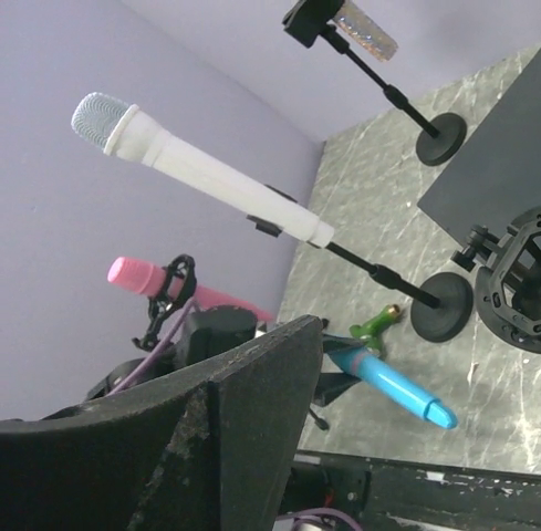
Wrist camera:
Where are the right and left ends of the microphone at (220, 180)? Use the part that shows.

(332, 238) and (77, 107)

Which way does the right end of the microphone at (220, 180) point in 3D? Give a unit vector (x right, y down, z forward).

(0.88, 0.42, 0.23)

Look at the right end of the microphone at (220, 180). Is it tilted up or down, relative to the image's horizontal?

down

